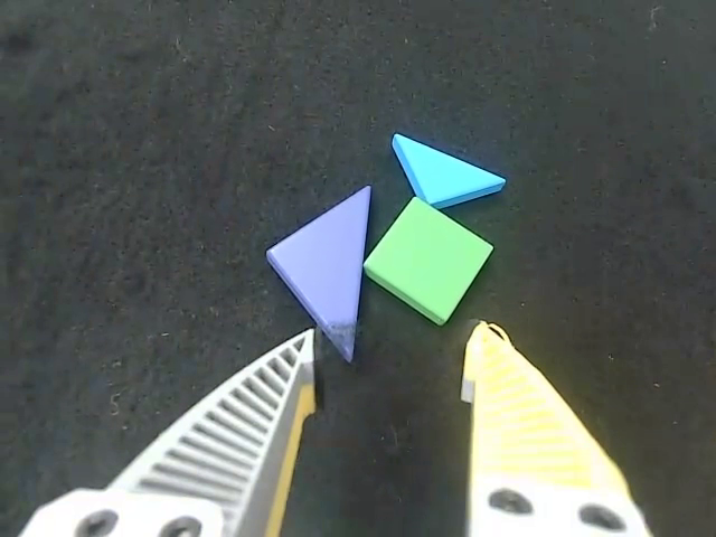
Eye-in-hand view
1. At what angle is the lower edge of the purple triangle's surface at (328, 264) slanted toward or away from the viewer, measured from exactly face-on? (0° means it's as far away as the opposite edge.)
toward the viewer by 20°
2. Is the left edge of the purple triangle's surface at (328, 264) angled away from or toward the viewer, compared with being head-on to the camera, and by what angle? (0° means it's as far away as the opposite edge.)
toward the viewer by 3°
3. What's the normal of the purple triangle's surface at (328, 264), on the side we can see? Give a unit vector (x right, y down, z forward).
[0.11, -0.34, -0.93]
